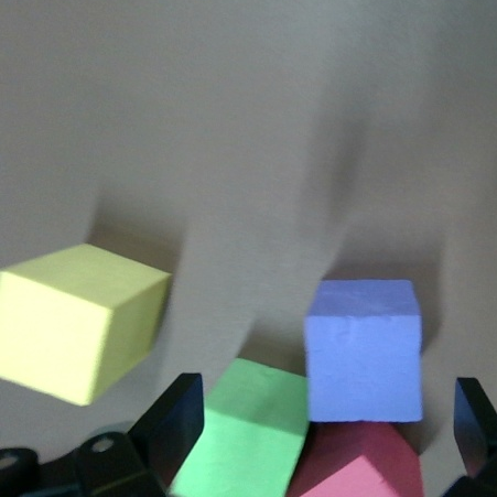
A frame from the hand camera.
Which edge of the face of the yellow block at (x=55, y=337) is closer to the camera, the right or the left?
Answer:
right
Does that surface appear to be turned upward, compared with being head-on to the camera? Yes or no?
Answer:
no
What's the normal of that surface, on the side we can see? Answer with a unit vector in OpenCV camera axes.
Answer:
[-0.28, 0.22, -0.93]
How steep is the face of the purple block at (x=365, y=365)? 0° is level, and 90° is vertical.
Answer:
1°
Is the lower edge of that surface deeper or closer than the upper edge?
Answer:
deeper
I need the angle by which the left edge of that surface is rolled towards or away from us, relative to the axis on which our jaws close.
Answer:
2° away
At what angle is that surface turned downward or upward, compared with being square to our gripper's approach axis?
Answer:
5° down
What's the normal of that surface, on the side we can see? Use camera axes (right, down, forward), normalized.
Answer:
[-0.27, 0.20, -0.94]
